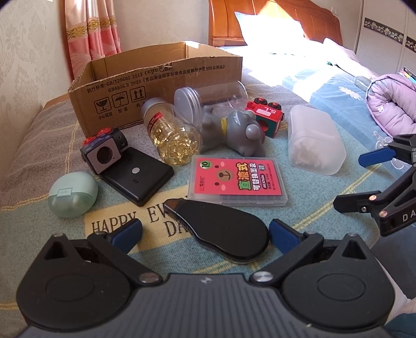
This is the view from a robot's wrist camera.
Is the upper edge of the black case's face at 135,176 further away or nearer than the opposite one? Further away
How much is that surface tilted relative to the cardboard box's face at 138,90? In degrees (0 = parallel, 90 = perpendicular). 89°
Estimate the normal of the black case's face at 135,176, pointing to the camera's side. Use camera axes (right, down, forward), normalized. [0.03, -0.69, -0.73]
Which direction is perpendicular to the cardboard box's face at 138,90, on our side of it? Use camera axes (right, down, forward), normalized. [0.45, 0.64, -0.62]
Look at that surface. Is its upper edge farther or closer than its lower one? Closer
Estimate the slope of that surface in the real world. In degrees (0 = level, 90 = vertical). 90°
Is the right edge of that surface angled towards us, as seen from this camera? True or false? False
